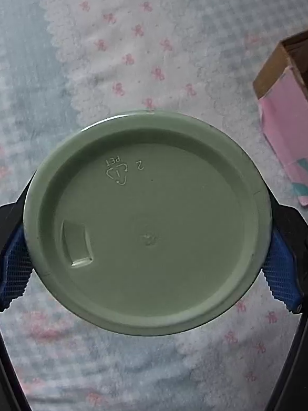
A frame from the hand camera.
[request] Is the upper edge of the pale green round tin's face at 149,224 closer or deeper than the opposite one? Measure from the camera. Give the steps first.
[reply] Normal (right, down, forward): [0.04, 0.24, -0.97]
Result: closer
